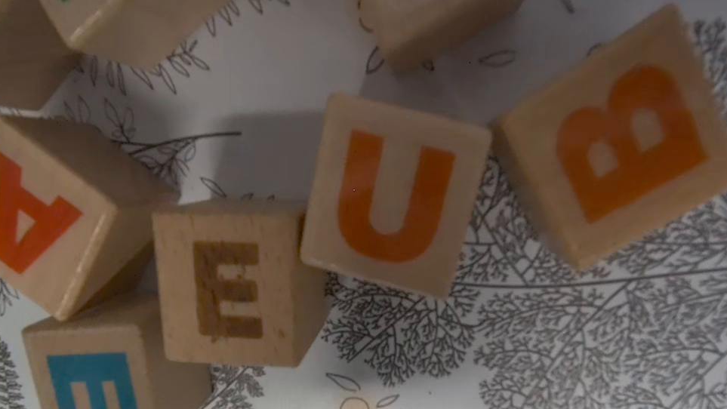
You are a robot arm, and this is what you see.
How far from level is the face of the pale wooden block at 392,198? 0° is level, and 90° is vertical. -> 2 degrees
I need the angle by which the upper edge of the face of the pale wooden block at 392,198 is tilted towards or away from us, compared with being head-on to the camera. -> towards by 5 degrees
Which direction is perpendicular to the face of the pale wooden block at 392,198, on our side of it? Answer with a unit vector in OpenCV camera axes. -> (-0.10, 0.10, -0.99)
